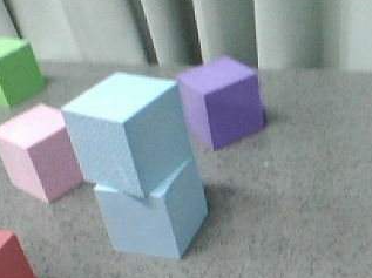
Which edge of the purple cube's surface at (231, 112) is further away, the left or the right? The right edge.
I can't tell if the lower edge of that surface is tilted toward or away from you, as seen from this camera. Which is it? Away from me.
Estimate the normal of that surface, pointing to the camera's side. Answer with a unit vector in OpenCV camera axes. [0.46, 0.35, -0.82]
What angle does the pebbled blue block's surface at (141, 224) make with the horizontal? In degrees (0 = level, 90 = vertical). 90°.
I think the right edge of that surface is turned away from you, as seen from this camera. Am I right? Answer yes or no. No.
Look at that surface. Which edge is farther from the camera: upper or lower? The lower edge.
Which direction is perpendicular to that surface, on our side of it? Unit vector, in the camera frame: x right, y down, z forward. [-0.40, 0.52, -0.76]
